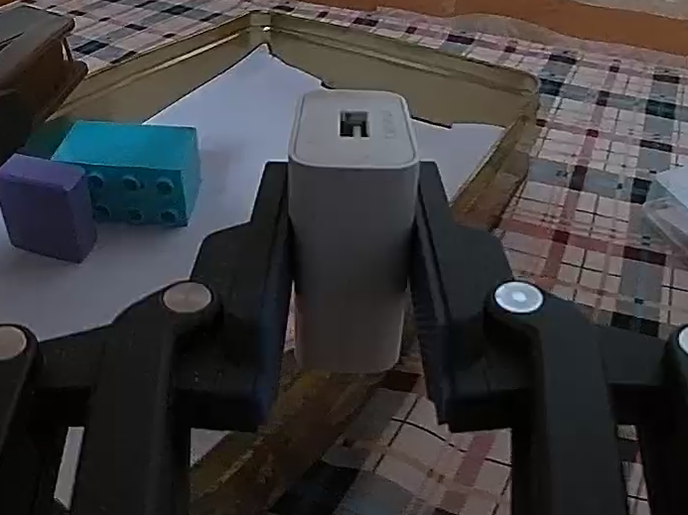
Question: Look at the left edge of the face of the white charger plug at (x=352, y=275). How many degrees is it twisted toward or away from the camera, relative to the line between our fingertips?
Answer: 1 degree away

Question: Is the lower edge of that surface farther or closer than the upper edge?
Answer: farther

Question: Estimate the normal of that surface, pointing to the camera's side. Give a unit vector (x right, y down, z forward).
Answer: (-0.01, 0.57, -0.82)

